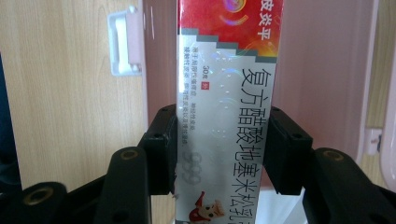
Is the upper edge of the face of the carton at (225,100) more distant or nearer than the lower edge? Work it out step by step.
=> Normal (right, down, forward): [-0.07, 0.24, -0.97]
Result: Nearer
